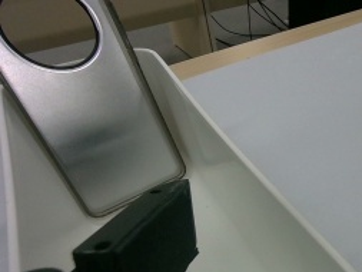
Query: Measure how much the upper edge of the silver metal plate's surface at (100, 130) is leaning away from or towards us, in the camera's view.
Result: towards us by 5°
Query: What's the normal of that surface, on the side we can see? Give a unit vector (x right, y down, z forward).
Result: [0.26, 0.10, -0.96]
